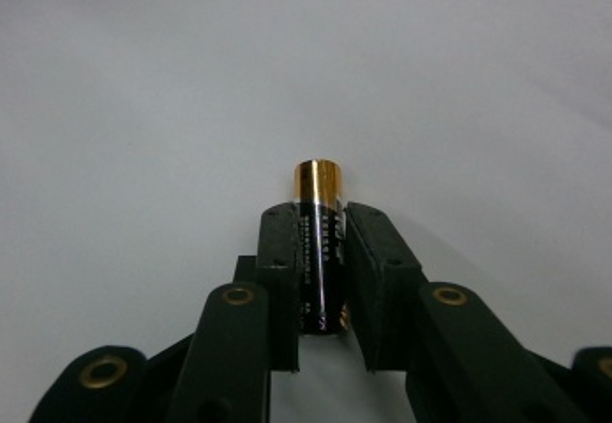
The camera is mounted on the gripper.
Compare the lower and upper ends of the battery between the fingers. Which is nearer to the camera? lower
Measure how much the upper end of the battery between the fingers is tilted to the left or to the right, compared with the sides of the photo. 2° left
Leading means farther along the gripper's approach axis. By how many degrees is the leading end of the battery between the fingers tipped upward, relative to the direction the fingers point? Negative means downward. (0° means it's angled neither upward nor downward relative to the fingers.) 54
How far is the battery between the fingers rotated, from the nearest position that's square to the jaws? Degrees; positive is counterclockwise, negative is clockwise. 0
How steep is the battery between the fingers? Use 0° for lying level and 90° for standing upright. 4°
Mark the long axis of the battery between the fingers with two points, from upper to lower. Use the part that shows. (318, 159) and (323, 334)
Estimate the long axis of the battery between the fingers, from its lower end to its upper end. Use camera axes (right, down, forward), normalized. (-0.02, -0.95, 0.31)
